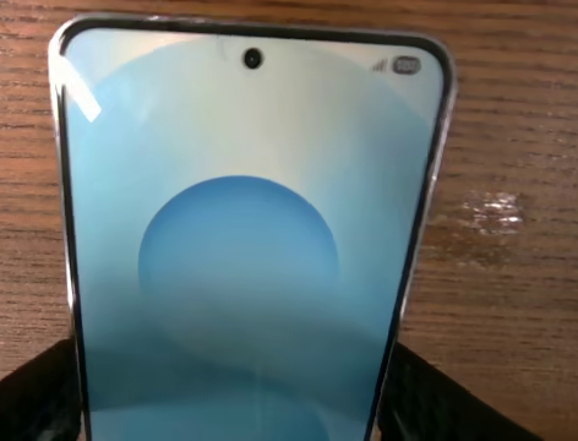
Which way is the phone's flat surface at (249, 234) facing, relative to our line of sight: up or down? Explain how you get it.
Normal (right, down, forward): x=0.14, y=0.31, z=-0.94
Result: down
